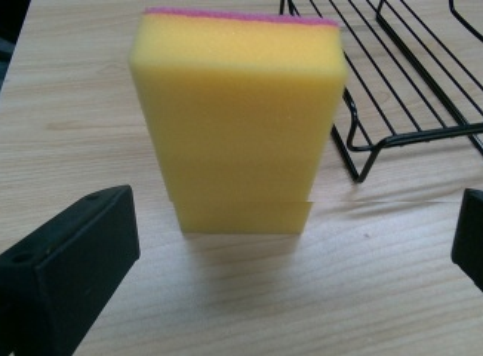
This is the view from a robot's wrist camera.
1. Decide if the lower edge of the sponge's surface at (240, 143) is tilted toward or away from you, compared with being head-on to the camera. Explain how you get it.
Normal (right, down, forward): x=-0.01, y=0.80, z=-0.60
Result: Away from me
